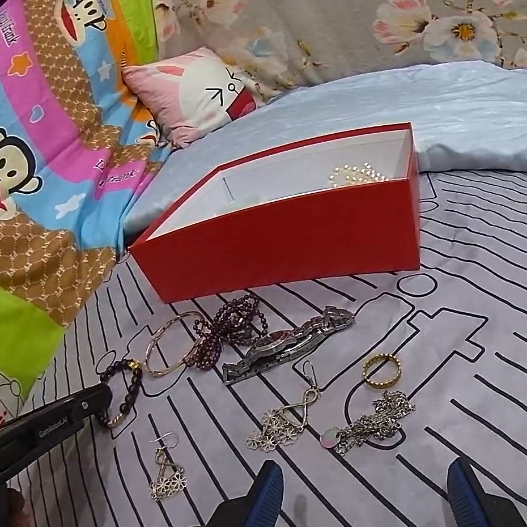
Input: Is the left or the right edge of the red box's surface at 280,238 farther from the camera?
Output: the left edge
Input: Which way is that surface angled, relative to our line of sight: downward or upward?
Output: downward
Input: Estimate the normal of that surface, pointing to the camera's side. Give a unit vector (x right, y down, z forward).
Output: x=-0.30, y=0.60, z=-0.74
